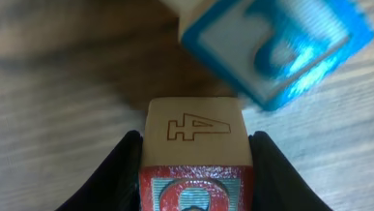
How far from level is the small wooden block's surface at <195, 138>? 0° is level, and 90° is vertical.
90°
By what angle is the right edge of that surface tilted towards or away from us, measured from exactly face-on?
0°
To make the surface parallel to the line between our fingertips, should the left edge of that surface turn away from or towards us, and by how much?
turn it 1° towards us
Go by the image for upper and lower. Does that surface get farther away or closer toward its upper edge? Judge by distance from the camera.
farther away
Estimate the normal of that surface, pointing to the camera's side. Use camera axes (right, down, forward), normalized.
[-0.01, -0.81, -0.59]
